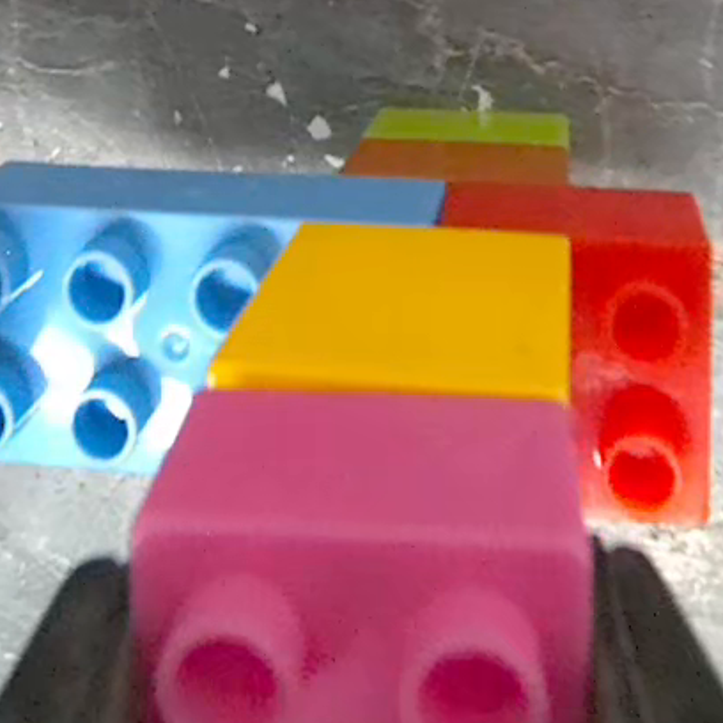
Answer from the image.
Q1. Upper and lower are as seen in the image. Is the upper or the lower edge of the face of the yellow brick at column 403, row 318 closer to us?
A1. The lower edge.

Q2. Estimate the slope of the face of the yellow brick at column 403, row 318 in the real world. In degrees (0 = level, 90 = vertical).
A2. 89°.

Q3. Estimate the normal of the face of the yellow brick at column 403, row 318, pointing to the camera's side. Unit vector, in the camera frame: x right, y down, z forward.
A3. [0.03, -0.91, -0.42]

